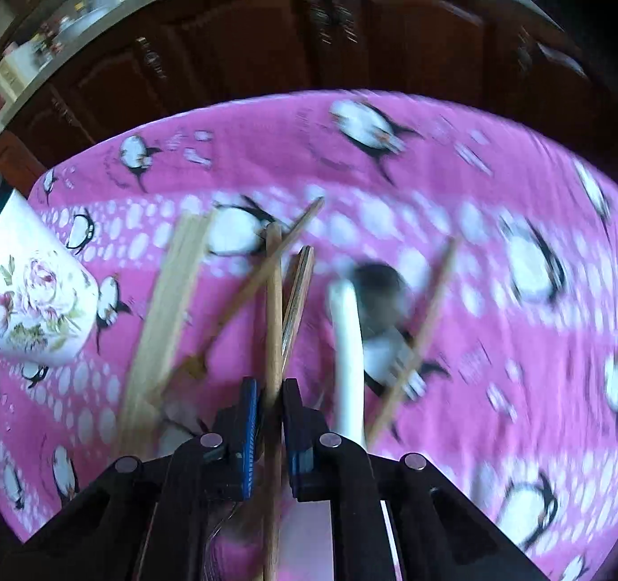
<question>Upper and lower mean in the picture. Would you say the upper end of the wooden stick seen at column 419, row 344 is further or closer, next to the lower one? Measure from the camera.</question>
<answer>Further.</answer>
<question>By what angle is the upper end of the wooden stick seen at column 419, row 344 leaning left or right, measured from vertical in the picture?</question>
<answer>23 degrees right.</answer>
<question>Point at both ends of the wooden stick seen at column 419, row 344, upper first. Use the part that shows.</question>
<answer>column 455, row 236 and column 367, row 445</answer>
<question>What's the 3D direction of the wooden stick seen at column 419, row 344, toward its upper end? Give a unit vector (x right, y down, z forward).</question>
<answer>x=0.50, y=-0.79, z=0.35</answer>
